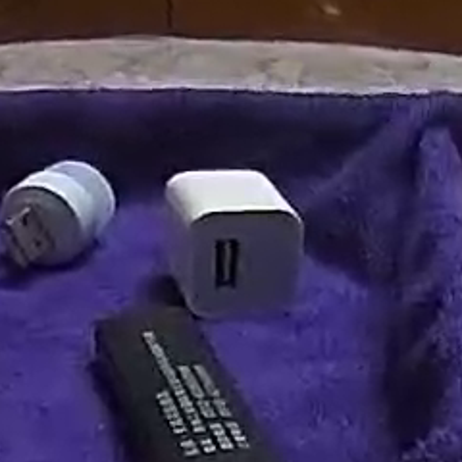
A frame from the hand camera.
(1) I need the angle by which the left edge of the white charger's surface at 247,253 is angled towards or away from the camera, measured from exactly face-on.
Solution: Towards by 13 deg.
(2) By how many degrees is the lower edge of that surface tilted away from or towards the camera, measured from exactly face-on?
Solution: Away by 20 deg.
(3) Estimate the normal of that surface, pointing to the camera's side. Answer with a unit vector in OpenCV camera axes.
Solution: [0.20, 0.32, -0.93]
